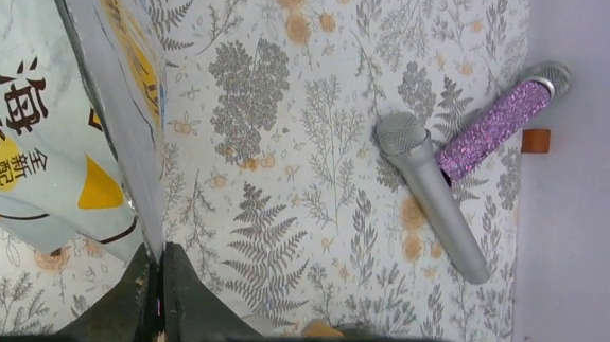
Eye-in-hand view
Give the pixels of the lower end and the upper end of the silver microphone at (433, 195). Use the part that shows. (480, 284) and (389, 113)
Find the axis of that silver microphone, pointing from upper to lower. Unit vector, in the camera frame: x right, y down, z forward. [0.48, 0.76, 0.43]
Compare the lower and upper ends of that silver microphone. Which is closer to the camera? the upper end
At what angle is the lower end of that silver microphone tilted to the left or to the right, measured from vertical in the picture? 28 degrees to the right
